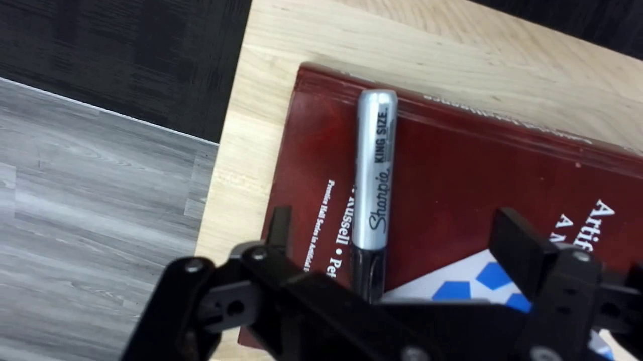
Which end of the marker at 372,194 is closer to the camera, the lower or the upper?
upper

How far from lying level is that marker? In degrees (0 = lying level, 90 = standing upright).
2°

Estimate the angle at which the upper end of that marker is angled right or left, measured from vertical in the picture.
right by 3°

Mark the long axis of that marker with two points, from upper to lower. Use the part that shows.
378,89 and 365,302

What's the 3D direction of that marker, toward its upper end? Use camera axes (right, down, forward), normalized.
[0.02, -0.96, -0.28]

